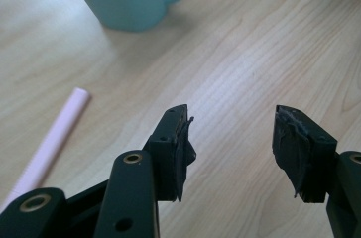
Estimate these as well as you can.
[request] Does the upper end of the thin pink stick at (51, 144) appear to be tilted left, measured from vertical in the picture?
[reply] Nope.
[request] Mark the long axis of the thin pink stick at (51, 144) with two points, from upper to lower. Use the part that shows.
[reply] (84, 90) and (9, 212)
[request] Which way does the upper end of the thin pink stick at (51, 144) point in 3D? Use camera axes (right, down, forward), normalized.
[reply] (0.35, -0.89, 0.31)
